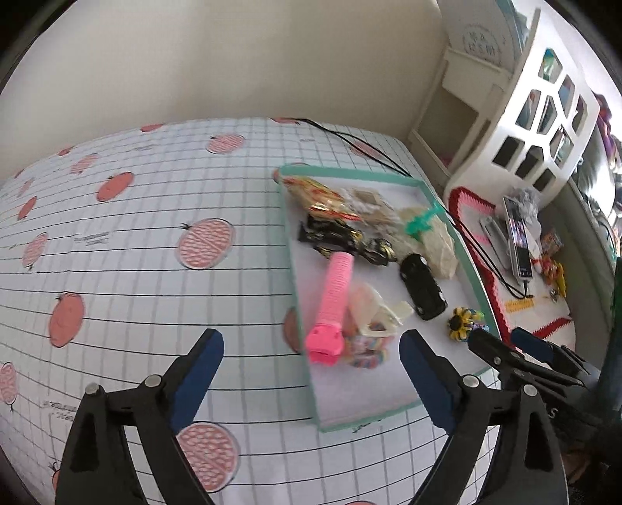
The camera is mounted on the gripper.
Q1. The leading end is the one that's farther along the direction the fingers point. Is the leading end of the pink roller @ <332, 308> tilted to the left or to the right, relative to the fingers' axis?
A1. right

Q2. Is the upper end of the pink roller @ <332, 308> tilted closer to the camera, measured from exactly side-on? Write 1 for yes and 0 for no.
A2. 0

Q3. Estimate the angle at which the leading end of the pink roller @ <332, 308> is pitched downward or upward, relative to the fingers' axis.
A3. 32° up

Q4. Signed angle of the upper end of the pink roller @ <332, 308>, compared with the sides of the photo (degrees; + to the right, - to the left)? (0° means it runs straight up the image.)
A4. 12

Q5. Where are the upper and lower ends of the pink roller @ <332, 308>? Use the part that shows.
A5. <344, 252> and <320, 363>

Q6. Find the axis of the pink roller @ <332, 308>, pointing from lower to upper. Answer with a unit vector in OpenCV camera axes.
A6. [0.23, -0.67, 0.70]

